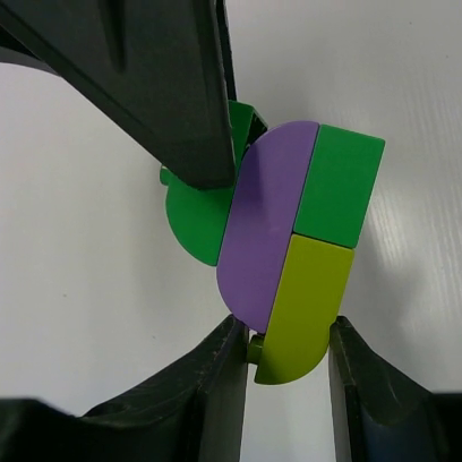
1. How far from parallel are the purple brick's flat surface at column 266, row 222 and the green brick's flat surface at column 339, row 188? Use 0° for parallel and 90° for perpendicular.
4°.
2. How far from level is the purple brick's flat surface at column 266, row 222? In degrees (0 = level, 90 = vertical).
17°.
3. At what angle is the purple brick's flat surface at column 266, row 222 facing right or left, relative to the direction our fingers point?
Left by 3°.
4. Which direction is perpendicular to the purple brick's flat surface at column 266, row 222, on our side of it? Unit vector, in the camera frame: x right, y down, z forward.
[-0.21, 0.00, -0.98]
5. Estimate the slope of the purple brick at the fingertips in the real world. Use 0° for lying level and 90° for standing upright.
9°.
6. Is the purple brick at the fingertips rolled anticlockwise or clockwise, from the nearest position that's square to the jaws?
Clockwise.
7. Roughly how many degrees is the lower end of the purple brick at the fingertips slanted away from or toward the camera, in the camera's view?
Away by 1°.
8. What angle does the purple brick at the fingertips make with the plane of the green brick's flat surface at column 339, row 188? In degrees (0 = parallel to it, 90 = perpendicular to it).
1°.
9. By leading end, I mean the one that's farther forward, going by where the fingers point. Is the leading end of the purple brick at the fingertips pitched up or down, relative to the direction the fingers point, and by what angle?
Up by 46°.
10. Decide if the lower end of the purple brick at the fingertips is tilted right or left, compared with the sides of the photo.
Left.
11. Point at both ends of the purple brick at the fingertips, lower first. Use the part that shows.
column 234, row 326 and column 291, row 115
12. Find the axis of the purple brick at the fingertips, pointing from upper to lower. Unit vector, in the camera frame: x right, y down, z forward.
[-0.26, 0.96, 0.06]
